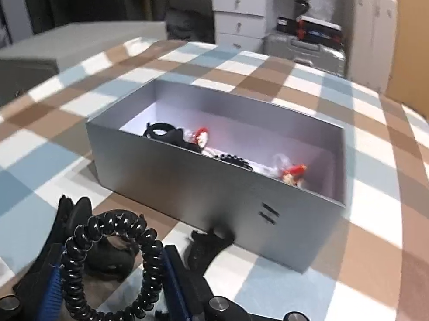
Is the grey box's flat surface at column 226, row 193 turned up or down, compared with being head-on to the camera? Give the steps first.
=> Normal (right, down, forward): x=-0.38, y=0.53, z=-0.76
Result: down
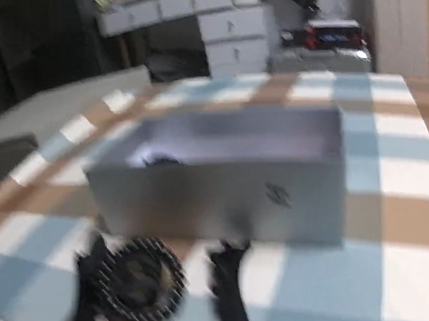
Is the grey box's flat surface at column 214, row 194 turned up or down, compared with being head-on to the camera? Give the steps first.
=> Normal (right, down, forward): x=-0.29, y=0.46, z=-0.84
Result: down
